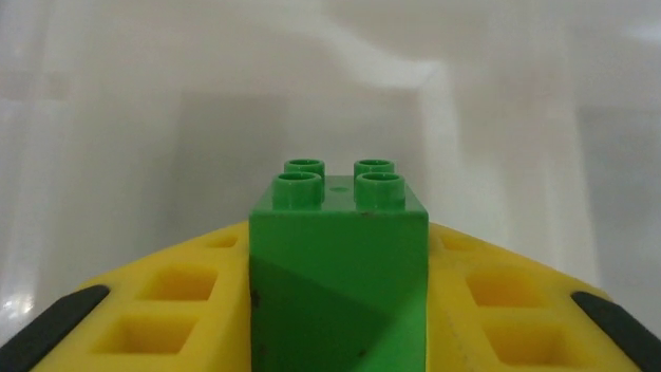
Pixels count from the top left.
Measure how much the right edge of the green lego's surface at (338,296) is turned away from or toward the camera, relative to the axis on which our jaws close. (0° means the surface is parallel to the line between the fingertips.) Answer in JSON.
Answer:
{"direction": "toward", "degrees": 1}
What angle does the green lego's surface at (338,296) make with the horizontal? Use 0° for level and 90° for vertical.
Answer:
20°
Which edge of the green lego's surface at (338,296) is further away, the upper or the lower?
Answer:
Lower
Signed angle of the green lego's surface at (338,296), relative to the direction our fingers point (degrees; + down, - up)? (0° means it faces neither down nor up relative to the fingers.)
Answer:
-26
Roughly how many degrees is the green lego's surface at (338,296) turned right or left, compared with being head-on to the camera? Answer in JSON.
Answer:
{"direction": "left", "degrees": 1}
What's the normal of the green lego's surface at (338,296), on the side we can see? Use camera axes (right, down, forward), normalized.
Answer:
[-0.04, 0.22, -0.98]
